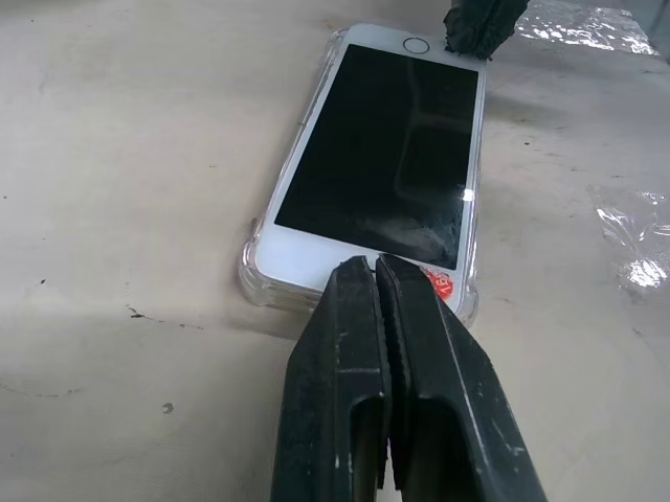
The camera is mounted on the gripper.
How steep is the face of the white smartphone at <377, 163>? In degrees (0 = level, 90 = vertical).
2 degrees

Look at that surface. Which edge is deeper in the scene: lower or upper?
The upper edge

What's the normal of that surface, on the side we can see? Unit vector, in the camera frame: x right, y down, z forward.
x=0.07, y=-0.55, z=-0.83

